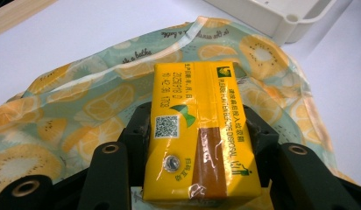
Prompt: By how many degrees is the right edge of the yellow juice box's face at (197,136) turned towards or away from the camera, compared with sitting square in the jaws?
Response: 0°.

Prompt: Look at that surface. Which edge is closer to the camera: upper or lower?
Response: Lower.

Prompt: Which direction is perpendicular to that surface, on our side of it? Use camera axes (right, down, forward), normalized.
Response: (0.02, -0.53, -0.84)

